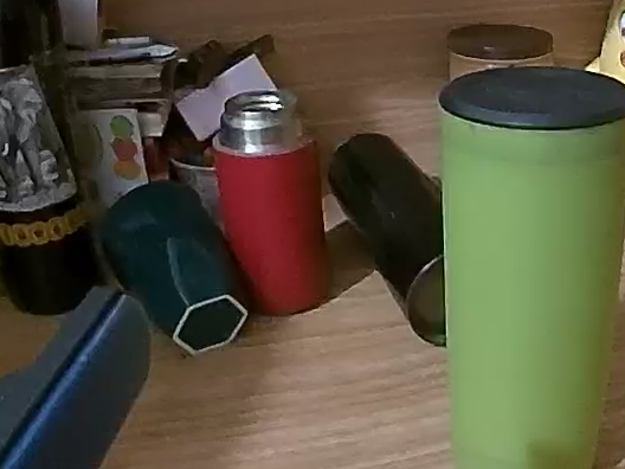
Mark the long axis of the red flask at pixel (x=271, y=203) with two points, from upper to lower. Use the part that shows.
(x=250, y=91) and (x=295, y=314)
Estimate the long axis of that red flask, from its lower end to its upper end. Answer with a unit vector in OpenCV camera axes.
x=-0.17, y=-0.90, z=-0.39
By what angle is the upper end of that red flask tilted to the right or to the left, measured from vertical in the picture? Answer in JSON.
{"direction": "left", "degrees": 11}
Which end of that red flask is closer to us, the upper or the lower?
The upper end
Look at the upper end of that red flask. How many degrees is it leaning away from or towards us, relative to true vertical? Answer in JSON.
{"direction": "away", "degrees": 4}
